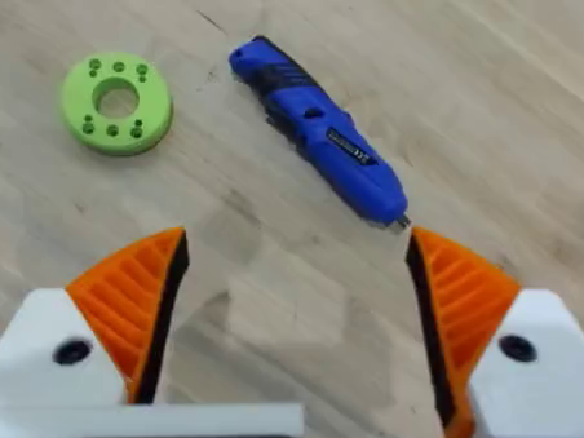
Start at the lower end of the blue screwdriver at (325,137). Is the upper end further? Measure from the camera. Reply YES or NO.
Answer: YES
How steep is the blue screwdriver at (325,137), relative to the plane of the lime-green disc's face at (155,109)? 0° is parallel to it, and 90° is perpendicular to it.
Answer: 3 degrees
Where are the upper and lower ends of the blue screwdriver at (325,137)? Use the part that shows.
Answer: (241,44) and (406,226)
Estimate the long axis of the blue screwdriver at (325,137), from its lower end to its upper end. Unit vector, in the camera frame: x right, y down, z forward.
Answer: [-0.66, -0.75, 0.09]
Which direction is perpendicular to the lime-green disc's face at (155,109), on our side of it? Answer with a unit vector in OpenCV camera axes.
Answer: [0.19, -0.20, -0.96]
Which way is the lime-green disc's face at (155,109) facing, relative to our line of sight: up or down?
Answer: Up
